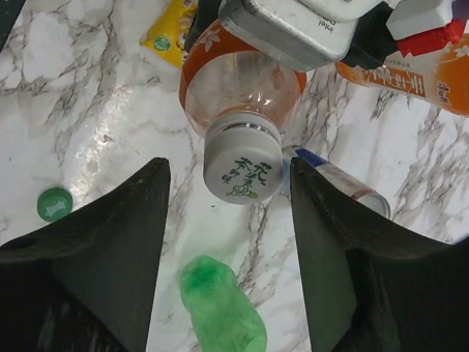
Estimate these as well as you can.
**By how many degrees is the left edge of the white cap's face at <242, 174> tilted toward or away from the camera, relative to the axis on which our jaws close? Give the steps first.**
Normal (right, down, forward): (-0.05, 0.62, -0.78)
Line between the fingertips: (1.00, -0.01, -0.03)
Result: 2° away.

